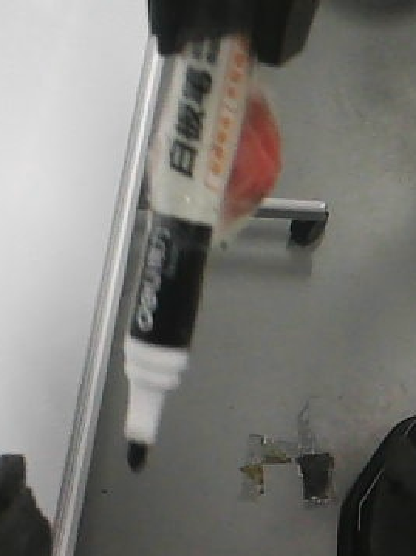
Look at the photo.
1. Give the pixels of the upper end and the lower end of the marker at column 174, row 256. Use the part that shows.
column 220, row 29 and column 132, row 469
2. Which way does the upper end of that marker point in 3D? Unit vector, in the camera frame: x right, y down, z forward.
(0.20, -0.97, -0.11)
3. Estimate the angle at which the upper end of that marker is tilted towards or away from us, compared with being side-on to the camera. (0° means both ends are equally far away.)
towards us by 6°
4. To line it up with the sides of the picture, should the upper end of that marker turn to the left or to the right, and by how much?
turn it to the left by 11°
